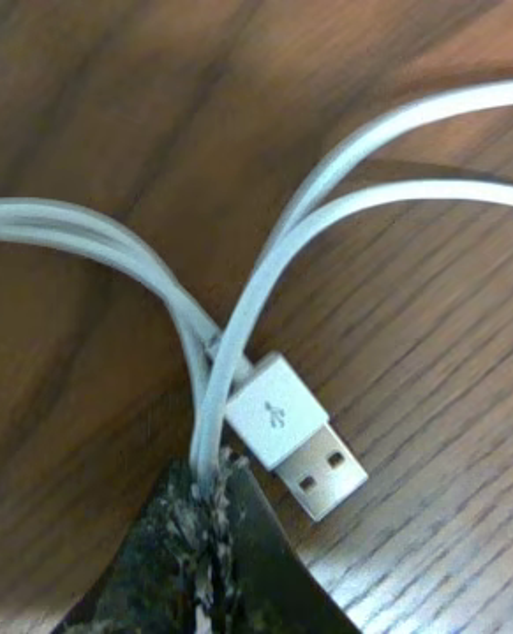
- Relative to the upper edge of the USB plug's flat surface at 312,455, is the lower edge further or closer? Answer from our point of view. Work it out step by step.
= Normal (right, down, forward): (0.18, 0.11, -0.98)
Result: further
